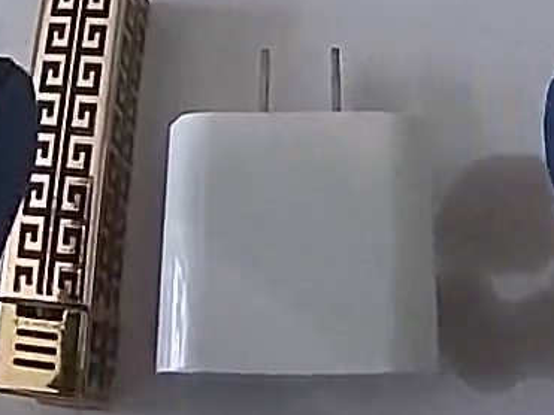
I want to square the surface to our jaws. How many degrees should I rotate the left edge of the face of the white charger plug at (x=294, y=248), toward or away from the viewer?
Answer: Turn it toward the viewer by 3°.
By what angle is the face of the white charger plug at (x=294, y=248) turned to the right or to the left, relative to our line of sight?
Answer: Left by 2°.
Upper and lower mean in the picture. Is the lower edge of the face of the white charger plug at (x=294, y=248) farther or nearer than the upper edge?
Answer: Nearer.
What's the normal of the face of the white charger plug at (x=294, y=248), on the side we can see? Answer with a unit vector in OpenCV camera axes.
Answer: [-0.06, -0.22, -0.97]
